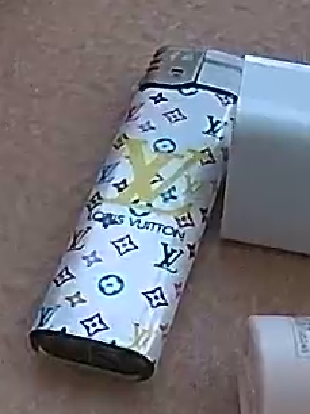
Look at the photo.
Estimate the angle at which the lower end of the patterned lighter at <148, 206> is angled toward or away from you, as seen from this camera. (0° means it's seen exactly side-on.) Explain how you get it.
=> Ends: lower <89, 370>; upper <208, 45>
Axis, upper to lower (right, down, forward): (-0.26, 0.74, -0.61)
Result: 40° toward me
